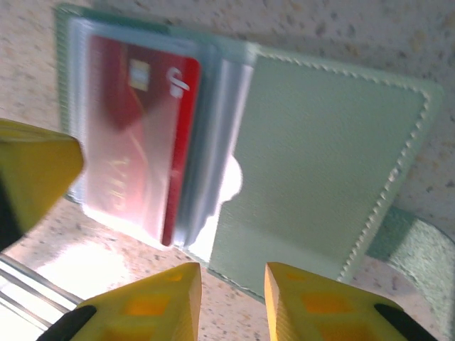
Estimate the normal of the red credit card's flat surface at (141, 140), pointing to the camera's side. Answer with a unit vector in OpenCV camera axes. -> (-0.41, 0.26, -0.88)
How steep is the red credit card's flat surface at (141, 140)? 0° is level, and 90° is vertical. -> 1°
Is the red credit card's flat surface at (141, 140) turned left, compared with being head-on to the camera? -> yes
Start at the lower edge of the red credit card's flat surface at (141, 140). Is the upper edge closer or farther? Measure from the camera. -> closer
